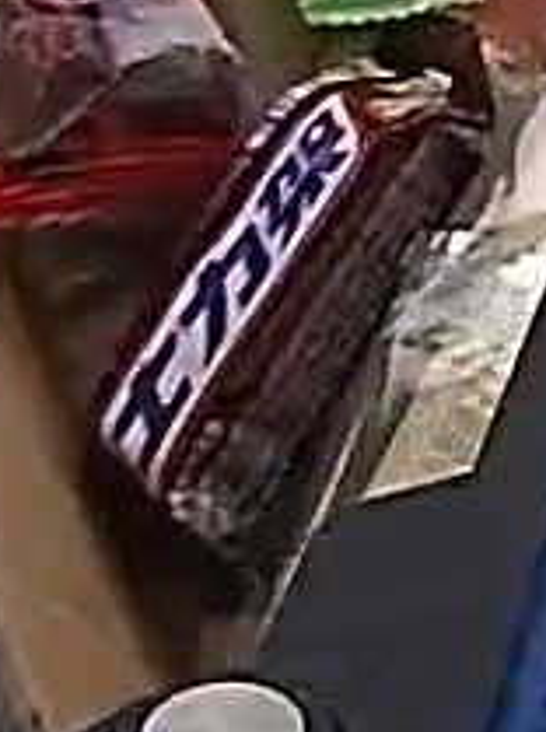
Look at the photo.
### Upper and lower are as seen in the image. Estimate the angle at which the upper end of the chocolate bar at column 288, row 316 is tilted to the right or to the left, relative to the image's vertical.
Right by 28 deg

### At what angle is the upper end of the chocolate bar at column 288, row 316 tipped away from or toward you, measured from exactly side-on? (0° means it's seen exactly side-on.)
Away by 3 deg

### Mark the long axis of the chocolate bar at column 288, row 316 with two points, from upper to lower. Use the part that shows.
column 428, row 53 and column 153, row 579

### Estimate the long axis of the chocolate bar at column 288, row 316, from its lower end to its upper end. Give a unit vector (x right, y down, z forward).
[0.47, -0.88, 0.03]

